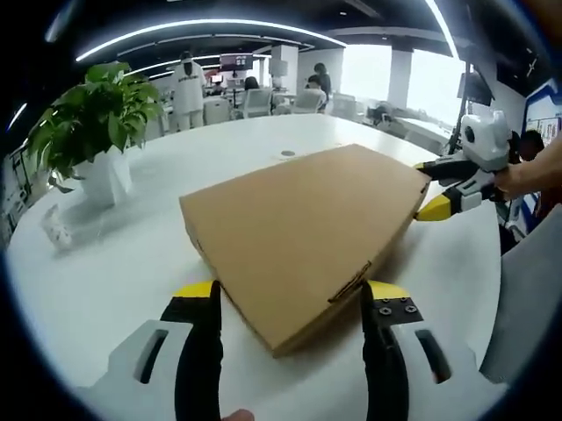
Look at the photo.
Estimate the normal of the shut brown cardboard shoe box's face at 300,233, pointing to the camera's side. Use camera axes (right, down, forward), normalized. x=0.02, y=-0.77, z=-0.63
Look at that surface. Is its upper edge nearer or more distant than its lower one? More distant.
